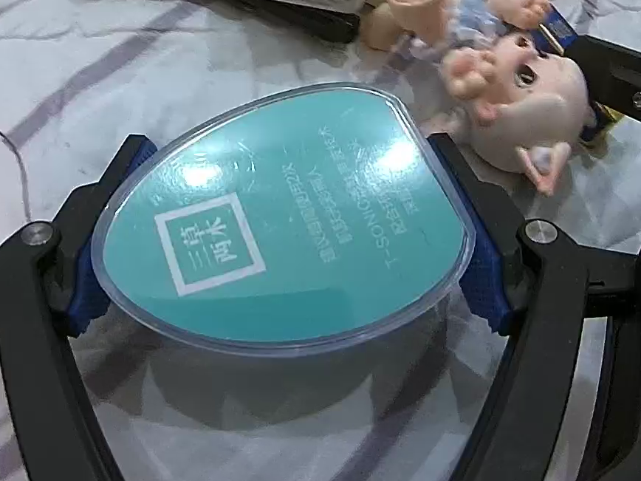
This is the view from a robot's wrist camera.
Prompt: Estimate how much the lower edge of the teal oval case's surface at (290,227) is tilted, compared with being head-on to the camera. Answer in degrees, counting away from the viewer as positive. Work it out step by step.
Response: Normal (right, down, forward): (0.13, -0.30, -0.94)
Result: -19

